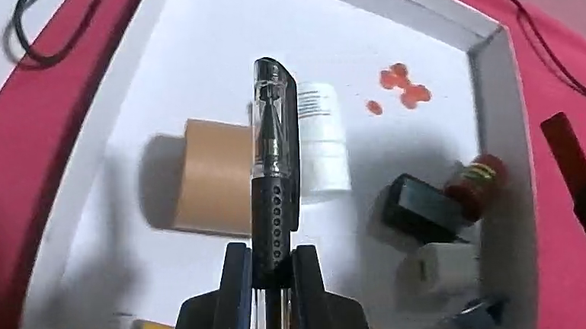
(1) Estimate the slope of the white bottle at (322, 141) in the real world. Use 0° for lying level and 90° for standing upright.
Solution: 12 degrees.
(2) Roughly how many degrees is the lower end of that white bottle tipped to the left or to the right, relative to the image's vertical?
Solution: 6 degrees right.
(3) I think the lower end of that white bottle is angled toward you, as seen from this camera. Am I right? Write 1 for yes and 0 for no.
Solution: 1
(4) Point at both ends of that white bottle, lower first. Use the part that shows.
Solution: (328, 200) and (316, 81)
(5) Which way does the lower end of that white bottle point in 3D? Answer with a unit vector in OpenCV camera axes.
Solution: [0.08, 0.98, -0.18]
